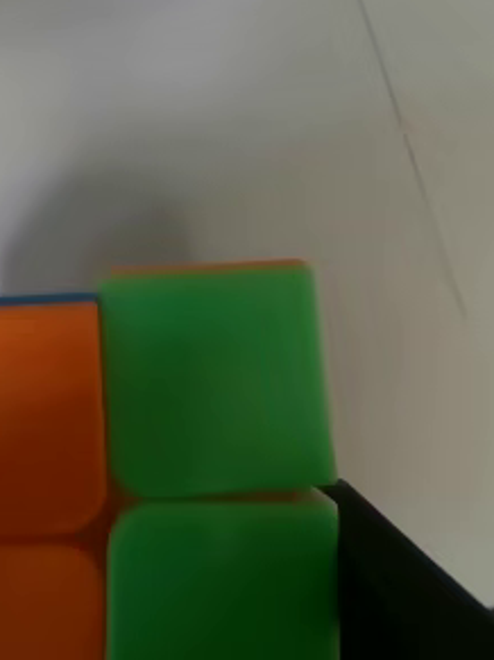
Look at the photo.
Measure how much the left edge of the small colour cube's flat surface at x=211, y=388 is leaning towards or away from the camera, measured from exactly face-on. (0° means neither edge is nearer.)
Towards by 7°.
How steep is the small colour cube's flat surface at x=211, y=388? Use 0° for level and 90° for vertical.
6°.
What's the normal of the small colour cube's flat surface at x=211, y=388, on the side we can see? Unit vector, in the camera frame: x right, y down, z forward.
(0.18, -0.03, -0.98)
